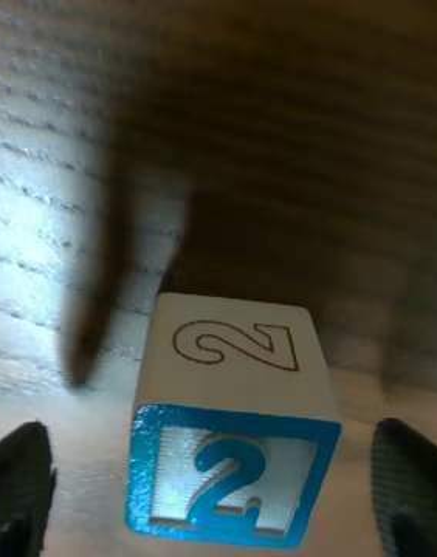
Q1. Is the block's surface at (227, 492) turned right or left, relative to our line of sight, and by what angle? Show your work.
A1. Normal (right, down, forward): x=0.00, y=0.48, z=-0.88
Result: 1° right

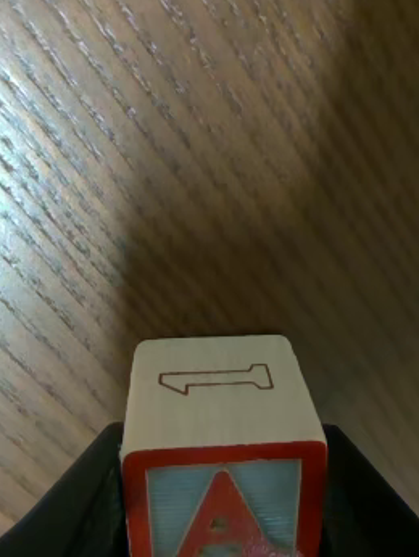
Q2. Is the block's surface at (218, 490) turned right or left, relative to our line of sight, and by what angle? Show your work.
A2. Normal (right, down, forward): x=0.04, y=0.30, z=-0.95
Result: 4° right

